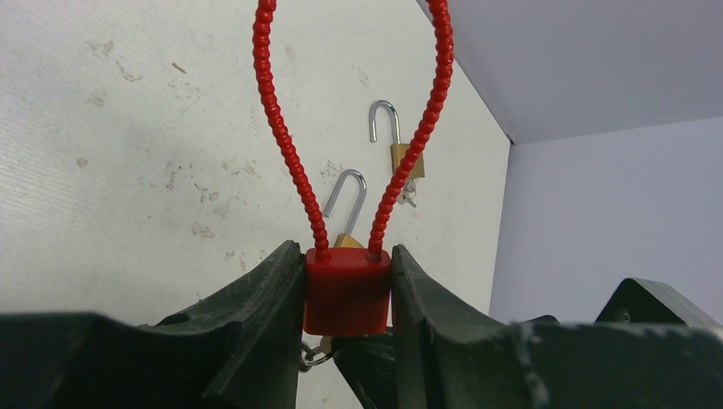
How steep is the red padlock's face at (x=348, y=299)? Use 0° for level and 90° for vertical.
43°
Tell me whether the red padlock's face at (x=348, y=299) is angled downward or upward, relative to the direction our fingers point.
Upward
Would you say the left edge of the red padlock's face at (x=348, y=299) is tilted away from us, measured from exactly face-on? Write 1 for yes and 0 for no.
0
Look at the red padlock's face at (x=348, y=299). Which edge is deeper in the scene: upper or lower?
The lower edge
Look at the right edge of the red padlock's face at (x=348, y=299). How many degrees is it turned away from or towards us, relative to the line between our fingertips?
Away from us by 11°
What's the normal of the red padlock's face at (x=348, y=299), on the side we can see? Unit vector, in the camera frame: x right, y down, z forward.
(0.18, 0.32, -0.93)
